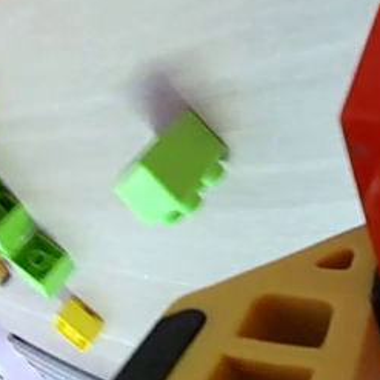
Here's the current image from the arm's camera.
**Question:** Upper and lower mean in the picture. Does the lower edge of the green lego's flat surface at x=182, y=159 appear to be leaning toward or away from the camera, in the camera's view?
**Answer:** toward

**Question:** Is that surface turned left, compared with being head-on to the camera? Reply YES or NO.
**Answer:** NO

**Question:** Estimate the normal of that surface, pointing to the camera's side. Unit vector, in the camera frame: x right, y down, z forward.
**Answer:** [0.37, -0.33, -0.87]

